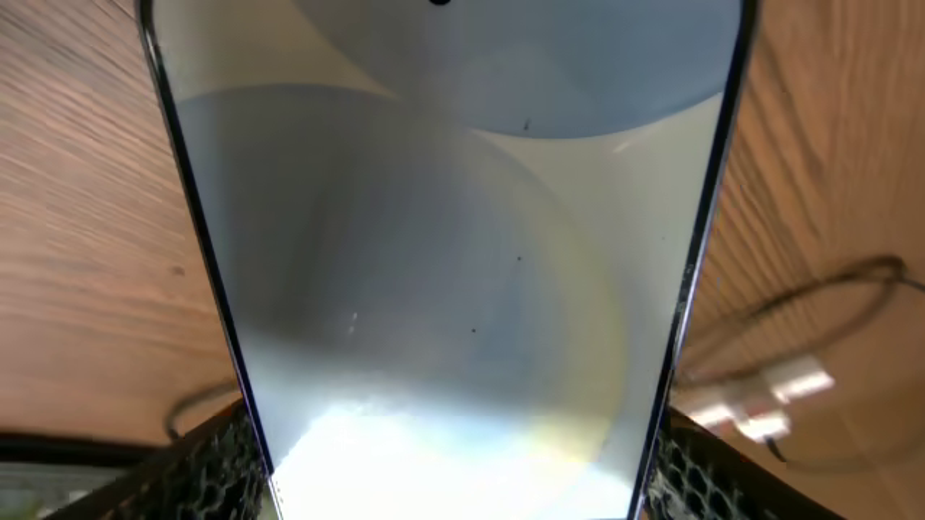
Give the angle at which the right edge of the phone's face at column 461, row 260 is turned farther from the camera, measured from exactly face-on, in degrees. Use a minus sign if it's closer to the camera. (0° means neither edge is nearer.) -2
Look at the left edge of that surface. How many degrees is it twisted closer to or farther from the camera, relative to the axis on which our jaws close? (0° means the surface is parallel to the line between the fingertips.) 2° farther.
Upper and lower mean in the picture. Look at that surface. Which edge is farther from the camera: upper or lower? Lower.
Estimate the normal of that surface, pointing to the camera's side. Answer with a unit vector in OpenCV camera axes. (-0.04, 0.39, -0.92)
